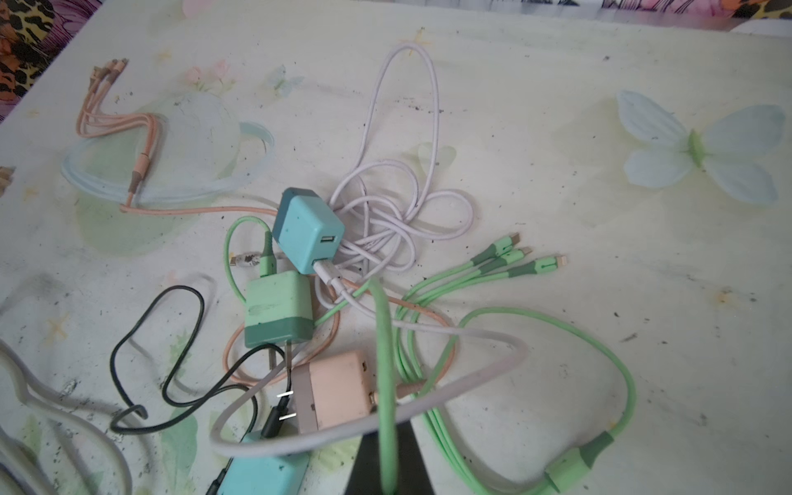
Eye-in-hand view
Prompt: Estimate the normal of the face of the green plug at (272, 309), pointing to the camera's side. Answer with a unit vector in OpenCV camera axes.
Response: [-0.16, -0.40, -0.90]

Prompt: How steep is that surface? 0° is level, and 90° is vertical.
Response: 2°

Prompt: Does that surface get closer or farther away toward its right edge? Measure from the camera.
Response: closer

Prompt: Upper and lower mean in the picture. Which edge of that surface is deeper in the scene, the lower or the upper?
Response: upper

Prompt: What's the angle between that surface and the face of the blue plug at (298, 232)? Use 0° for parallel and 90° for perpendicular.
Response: 35°

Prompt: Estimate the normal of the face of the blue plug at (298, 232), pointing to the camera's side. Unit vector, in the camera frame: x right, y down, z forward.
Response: [-0.46, 0.13, -0.88]

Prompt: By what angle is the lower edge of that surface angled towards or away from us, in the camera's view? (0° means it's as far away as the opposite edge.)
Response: 8° away

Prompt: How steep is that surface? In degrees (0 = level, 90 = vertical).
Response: 34°

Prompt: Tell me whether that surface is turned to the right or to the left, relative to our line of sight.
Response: left

